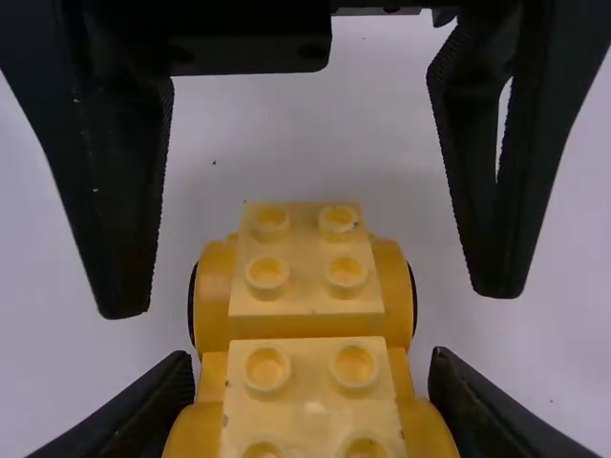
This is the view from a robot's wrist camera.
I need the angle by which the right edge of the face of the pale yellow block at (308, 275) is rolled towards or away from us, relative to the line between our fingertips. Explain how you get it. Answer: Normal (right, down, forward): x=0.02, y=-0.66, z=-0.75
Line between the fingertips: x=1.00, y=-0.01, z=-0.01
Result: 2 degrees away
